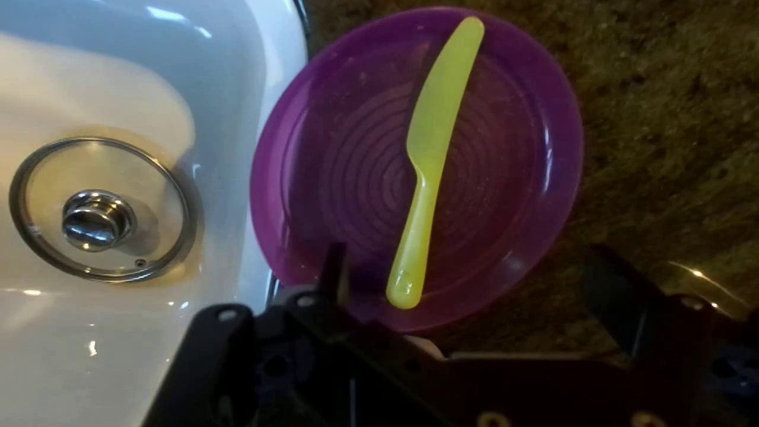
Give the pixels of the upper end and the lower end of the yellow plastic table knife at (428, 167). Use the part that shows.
(456, 13) and (402, 309)

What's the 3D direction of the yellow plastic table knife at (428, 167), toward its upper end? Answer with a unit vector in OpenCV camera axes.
[0.13, -0.92, -0.37]

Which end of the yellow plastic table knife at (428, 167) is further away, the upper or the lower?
Lower

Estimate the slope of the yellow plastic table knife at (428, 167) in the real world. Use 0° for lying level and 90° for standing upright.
2 degrees

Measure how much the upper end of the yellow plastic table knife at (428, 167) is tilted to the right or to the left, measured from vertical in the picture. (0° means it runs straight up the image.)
Right by 10 degrees

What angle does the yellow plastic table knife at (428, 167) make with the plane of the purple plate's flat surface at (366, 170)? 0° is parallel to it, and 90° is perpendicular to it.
1 degree

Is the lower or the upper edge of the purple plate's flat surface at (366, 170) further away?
Lower

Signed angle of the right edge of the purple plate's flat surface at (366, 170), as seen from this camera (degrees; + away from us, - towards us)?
13

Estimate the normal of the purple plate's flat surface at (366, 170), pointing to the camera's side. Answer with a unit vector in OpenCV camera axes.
[0.24, 0.41, -0.88]

